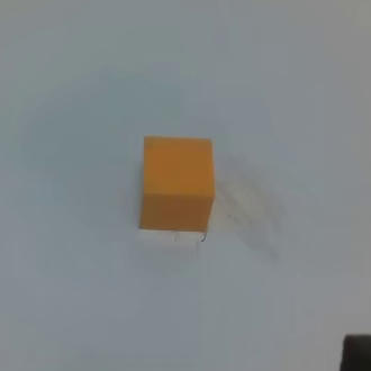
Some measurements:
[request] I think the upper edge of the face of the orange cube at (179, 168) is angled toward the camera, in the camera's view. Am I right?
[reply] No.
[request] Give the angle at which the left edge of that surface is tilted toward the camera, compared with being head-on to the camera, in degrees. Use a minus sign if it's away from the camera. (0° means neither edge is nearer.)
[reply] 7
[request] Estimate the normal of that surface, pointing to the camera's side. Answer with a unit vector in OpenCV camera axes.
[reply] x=0.11, y=-0.56, z=-0.82
